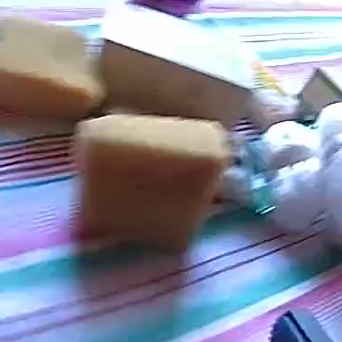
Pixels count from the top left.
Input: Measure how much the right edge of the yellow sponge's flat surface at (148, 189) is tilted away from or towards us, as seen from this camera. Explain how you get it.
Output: Normal (right, down, forward): [0.06, 0.72, -0.69]
Result: Away from us by 3°.
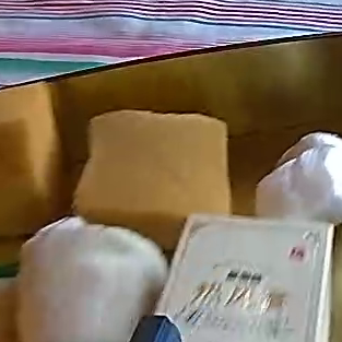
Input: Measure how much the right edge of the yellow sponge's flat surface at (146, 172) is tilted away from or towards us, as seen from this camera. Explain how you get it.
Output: Normal (right, down, forward): [-0.12, -0.62, -0.78]
Result: Towards us by 11°.
